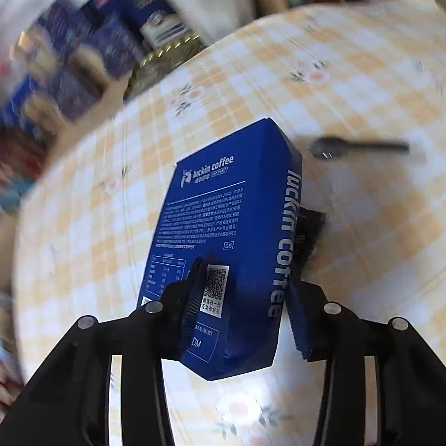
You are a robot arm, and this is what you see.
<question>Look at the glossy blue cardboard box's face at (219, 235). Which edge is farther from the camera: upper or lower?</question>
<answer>The upper edge</answer>
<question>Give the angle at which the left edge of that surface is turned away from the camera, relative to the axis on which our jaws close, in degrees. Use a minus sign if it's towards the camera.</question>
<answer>40</answer>
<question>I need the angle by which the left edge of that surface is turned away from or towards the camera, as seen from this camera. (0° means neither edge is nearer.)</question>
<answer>Away from the camera by 47°</answer>
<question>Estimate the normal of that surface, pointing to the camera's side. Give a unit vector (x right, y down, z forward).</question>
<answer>x=-0.69, y=-0.33, z=-0.65</answer>
